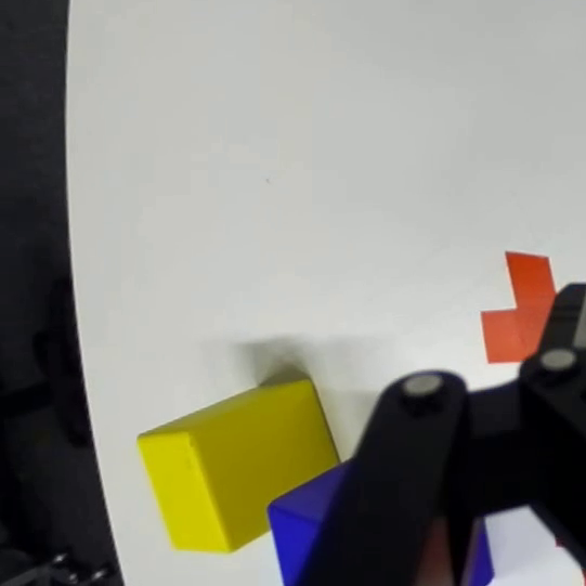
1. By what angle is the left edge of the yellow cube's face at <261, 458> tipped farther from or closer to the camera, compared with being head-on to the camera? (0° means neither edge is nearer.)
Closer by 25°
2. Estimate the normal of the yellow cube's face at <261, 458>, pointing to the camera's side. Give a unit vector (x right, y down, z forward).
x=0.44, y=-0.19, z=-0.88
